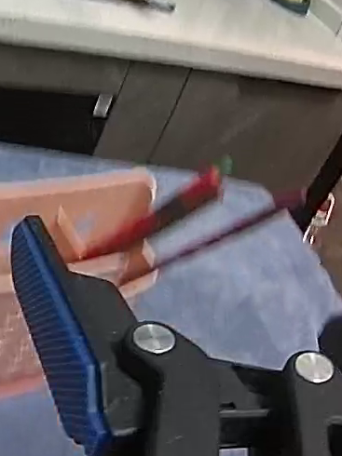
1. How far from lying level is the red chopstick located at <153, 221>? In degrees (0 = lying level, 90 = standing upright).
59°.
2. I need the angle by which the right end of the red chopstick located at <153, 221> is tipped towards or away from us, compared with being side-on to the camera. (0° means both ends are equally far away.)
25° towards us.
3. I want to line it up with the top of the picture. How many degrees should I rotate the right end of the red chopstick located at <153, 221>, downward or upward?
Turn it 29° downward.
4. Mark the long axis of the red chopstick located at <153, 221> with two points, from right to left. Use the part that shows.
<224, 179> and <80, 260>
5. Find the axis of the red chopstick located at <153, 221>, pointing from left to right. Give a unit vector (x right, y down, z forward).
x=0.82, y=-0.42, z=-0.40
